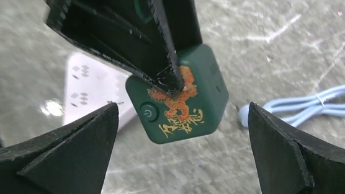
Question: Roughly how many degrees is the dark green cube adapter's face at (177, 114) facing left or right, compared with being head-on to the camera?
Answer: 19 degrees left.

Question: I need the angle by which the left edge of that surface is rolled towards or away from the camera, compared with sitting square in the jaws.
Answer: 13 degrees away.

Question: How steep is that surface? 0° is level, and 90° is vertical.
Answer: 47 degrees.

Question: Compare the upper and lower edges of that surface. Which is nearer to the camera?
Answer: Upper.

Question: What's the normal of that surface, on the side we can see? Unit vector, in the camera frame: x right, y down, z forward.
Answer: [-0.31, 0.39, -0.87]

